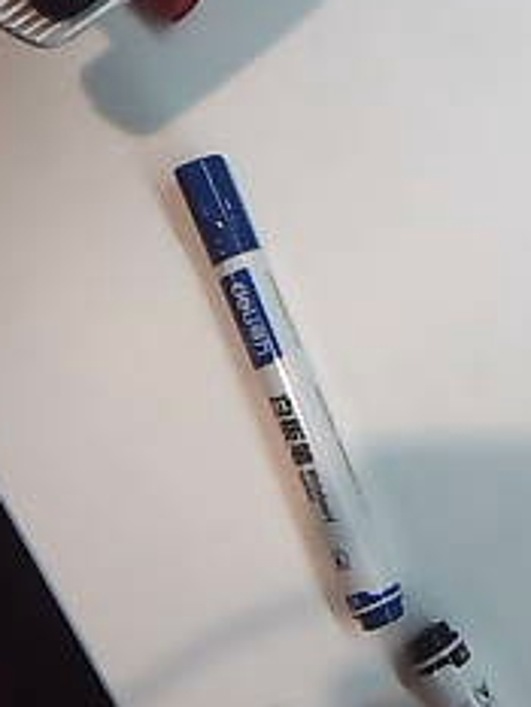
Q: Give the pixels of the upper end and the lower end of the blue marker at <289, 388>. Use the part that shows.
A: <197, 158> and <383, 626>
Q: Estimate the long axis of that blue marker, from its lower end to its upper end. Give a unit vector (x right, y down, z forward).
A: x=-0.37, y=-0.92, z=0.09
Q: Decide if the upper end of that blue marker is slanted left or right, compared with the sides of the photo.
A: left
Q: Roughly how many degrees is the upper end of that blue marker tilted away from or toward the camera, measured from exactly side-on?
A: 3° away
